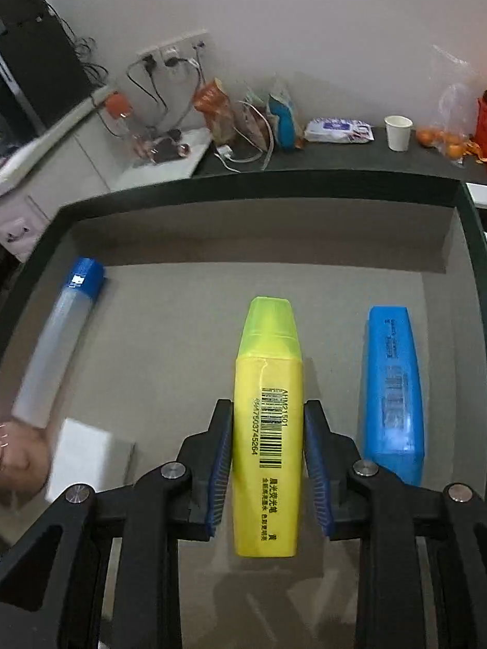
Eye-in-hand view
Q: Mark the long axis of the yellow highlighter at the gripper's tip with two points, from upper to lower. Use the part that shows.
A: [274, 297] and [263, 558]
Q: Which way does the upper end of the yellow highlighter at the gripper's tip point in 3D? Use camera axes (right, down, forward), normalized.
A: x=0.08, y=-0.87, z=0.49
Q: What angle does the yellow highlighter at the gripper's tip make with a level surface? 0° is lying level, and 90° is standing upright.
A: 1 degree
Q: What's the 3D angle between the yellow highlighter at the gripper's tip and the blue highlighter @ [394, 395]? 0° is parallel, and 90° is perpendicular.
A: 5 degrees
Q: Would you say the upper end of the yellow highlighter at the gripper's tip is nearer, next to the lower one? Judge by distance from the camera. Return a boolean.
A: false
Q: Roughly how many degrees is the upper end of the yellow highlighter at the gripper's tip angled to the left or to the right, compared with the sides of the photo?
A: right by 2 degrees
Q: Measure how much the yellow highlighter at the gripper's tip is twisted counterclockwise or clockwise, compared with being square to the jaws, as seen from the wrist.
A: CW by 3 degrees
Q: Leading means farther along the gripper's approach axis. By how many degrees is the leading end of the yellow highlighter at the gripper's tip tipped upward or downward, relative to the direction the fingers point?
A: up by 46 degrees
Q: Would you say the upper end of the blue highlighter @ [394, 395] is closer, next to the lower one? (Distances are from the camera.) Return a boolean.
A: false
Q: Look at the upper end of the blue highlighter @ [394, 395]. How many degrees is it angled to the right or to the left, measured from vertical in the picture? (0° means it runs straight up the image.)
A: left by 2 degrees
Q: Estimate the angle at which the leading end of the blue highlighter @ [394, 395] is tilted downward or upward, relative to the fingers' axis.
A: up by 44 degrees
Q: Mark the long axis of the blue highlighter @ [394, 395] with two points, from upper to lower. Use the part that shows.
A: [387, 304] and [393, 486]
